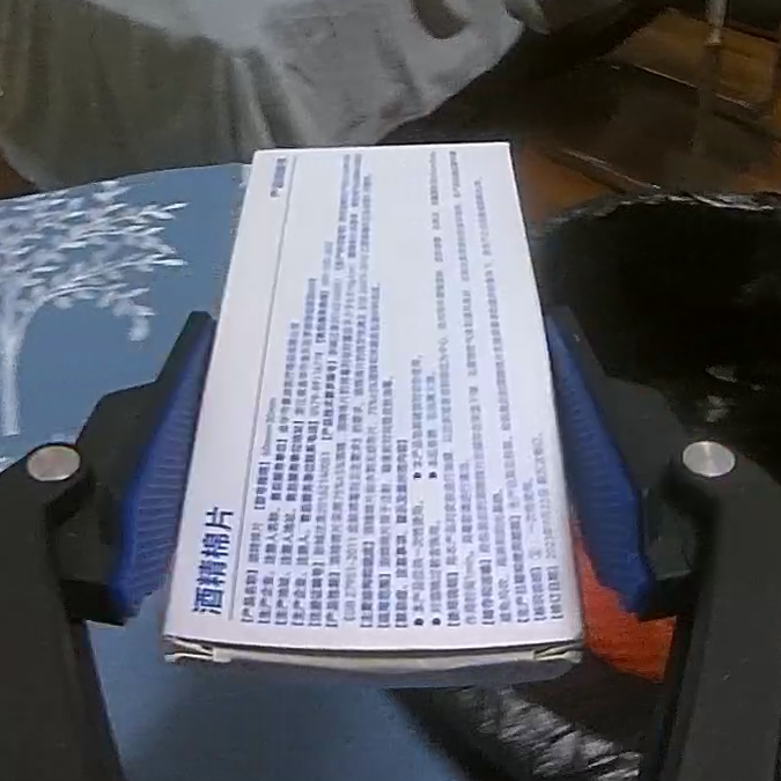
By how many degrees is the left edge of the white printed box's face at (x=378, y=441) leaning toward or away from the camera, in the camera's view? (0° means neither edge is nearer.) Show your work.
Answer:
Normal (right, down, forward): [0.00, -0.51, -0.86]
Result: 1° away
